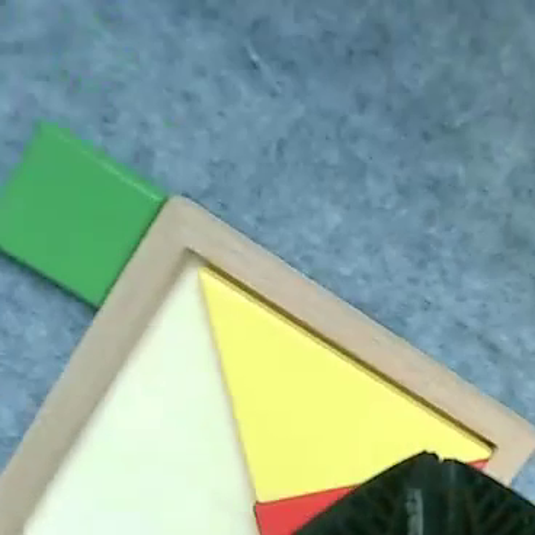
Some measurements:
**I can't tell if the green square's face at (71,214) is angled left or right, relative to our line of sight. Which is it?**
left

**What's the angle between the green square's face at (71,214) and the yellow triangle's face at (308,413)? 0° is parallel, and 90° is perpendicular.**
5°

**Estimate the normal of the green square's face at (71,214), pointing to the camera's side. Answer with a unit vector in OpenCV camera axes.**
(-0.22, 0.09, -0.97)

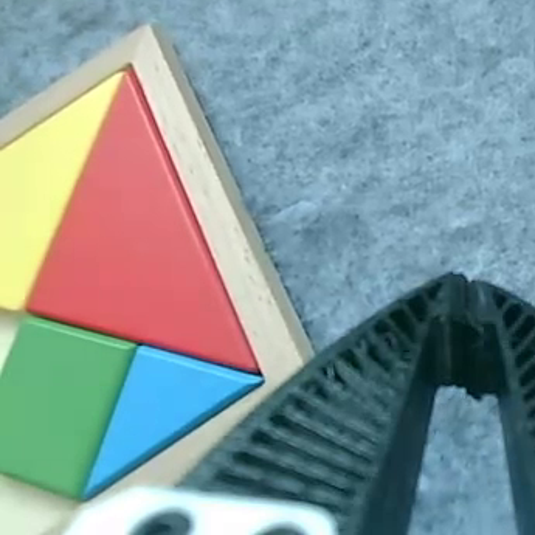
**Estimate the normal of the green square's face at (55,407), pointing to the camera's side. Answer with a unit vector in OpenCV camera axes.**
(-0.52, -0.20, -0.83)

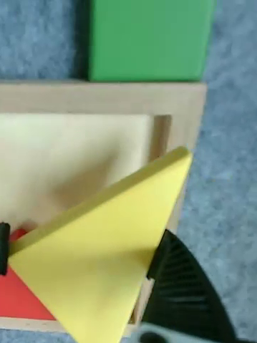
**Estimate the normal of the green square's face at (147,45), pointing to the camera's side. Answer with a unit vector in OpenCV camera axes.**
(0.19, 0.47, -0.86)

